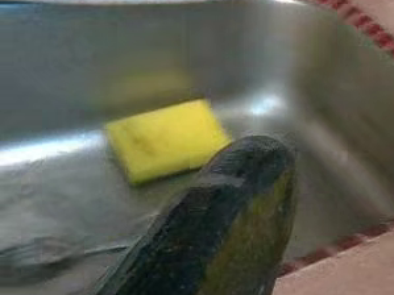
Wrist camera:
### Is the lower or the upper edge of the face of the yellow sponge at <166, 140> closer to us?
the lower edge

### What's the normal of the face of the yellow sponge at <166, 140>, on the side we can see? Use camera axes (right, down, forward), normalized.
(0.01, -0.56, -0.83)

